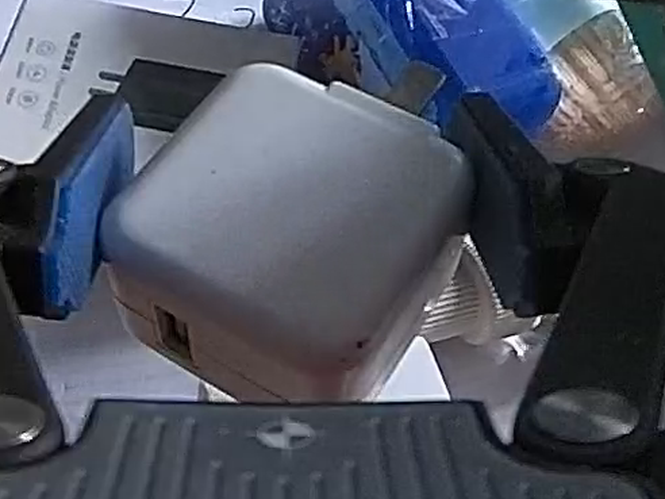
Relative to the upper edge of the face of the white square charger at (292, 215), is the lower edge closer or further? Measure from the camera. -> closer
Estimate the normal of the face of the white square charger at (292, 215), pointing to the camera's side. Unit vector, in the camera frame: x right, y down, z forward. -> x=0.04, y=-0.52, z=-0.86
